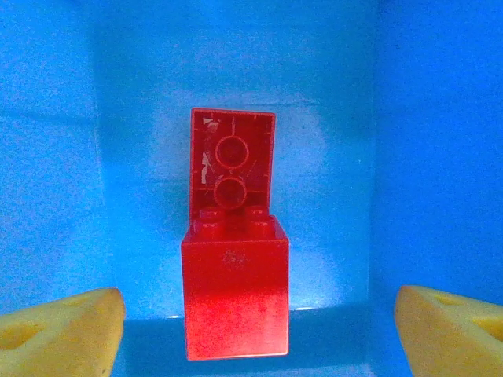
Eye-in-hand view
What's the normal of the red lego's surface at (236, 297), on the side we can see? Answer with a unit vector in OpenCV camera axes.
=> [0.07, 0.14, -0.99]
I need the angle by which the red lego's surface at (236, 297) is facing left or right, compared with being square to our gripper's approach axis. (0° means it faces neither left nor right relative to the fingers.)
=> right by 6 degrees
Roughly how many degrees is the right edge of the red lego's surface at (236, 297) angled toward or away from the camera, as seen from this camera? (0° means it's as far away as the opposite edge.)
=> away by 2 degrees
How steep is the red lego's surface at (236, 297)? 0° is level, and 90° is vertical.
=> 2 degrees
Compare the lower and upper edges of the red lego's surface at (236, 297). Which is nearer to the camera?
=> upper
